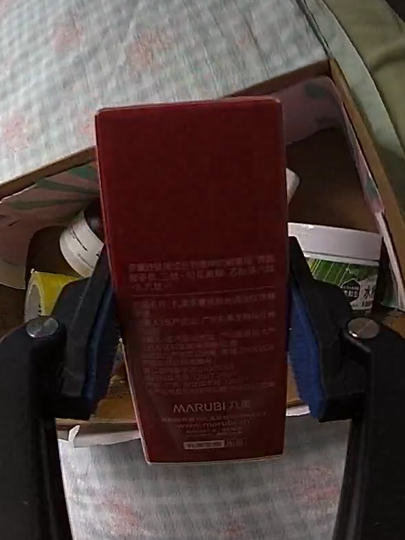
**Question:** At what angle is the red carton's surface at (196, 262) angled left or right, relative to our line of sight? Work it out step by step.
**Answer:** Normal (right, down, forward): (0.03, 0.35, -0.94)
Result: Right by 1°.

